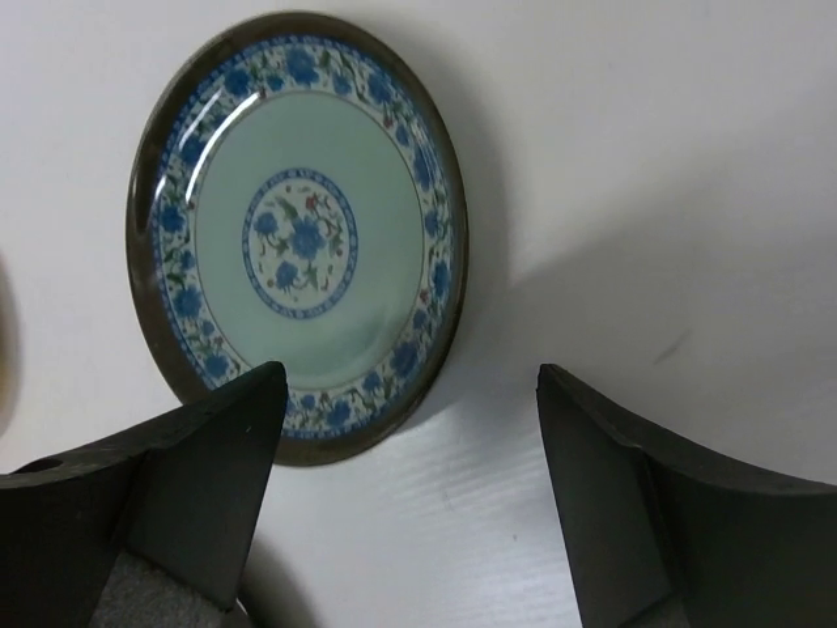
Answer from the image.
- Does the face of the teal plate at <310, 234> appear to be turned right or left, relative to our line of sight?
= Left
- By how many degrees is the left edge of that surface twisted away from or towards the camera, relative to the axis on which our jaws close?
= 25° away
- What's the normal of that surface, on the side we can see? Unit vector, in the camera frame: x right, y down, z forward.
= (-0.46, 0.11, -0.88)
